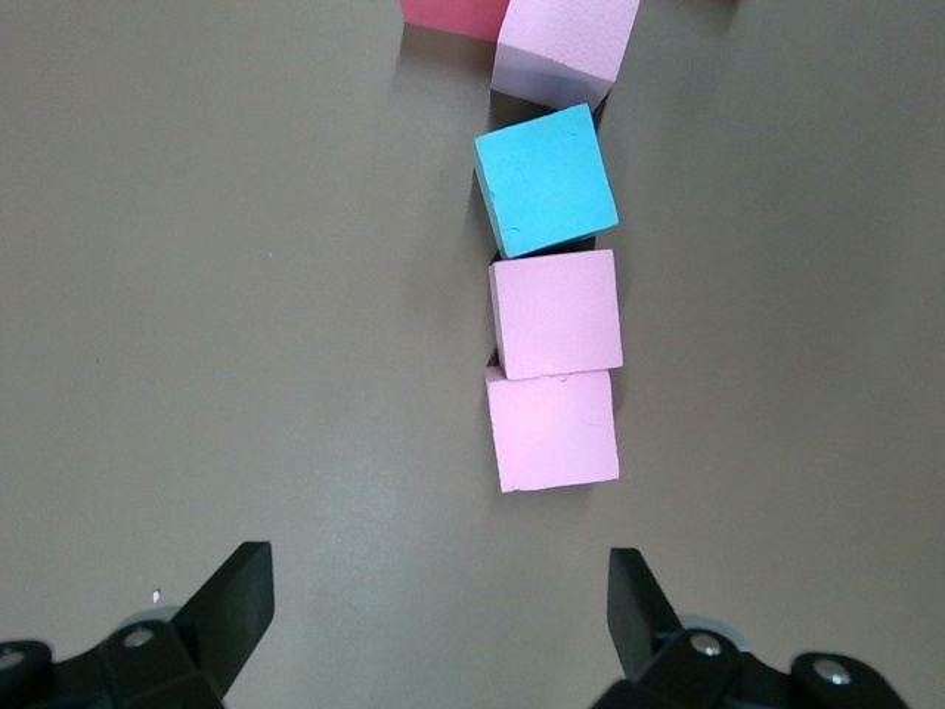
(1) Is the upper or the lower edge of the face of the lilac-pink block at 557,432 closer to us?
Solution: upper
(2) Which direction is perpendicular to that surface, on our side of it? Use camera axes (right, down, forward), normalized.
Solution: [0.02, 0.11, -0.99]
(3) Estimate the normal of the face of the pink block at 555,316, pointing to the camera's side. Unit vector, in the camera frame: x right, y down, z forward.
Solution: [0.02, 0.11, -0.99]
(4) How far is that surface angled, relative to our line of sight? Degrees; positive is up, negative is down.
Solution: -3
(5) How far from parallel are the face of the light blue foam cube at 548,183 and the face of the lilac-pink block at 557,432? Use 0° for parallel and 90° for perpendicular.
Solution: 1 degree
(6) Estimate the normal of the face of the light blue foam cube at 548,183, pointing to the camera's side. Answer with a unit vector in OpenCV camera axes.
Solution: [0.00, 0.11, -0.99]
